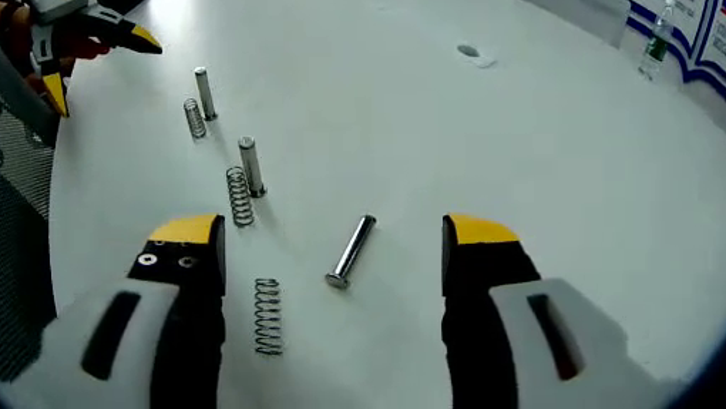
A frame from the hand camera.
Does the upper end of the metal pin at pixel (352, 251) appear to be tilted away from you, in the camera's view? Yep.
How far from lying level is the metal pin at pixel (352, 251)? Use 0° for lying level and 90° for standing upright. 3 degrees.
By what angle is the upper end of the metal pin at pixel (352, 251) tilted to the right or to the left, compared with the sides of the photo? 28 degrees to the right.
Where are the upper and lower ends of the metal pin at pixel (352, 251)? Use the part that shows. (370, 215) and (333, 286)
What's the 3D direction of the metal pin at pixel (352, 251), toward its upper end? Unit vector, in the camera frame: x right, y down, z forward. [0.36, -0.72, 0.59]
